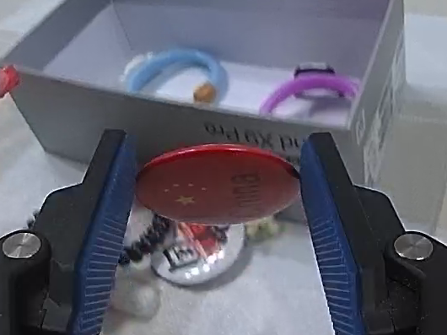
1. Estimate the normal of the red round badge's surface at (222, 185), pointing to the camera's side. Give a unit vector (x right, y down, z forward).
[-0.02, 0.68, -0.74]
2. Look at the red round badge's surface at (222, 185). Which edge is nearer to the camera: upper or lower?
Upper
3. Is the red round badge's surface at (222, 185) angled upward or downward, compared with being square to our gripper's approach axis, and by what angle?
Down by 11 degrees
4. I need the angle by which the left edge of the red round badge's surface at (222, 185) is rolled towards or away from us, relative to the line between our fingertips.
Away by 1 degree
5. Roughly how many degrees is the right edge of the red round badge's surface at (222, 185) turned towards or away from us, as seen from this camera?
Towards by 1 degree
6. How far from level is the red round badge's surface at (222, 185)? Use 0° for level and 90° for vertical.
83 degrees
